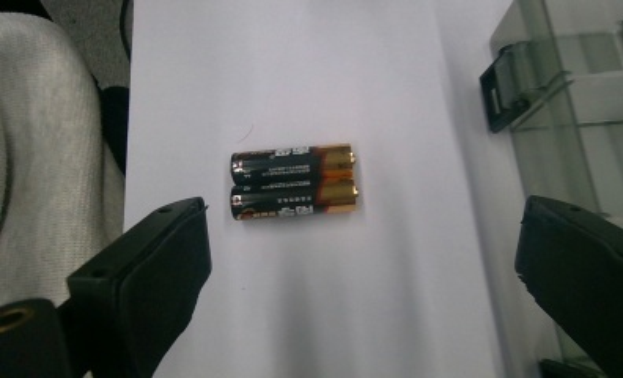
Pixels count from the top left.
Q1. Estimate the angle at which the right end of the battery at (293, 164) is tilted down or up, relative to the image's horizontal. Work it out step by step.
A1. Ends: right (354, 159); left (230, 169)
Result: 5 degrees up

